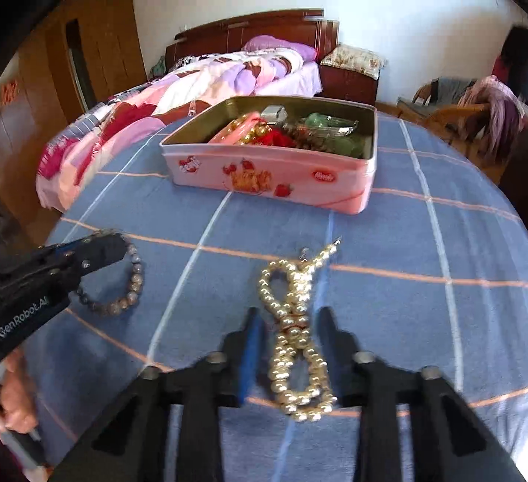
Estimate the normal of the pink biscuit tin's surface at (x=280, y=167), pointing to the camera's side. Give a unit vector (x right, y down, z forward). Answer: x=-0.37, y=0.70, z=-0.61
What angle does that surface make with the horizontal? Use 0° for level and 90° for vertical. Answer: 86 degrees
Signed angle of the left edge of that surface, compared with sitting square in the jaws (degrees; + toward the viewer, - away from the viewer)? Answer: -18
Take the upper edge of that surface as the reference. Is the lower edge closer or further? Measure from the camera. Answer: Further
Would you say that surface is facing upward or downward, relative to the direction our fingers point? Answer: Down
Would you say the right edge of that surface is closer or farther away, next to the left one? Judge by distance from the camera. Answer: Closer
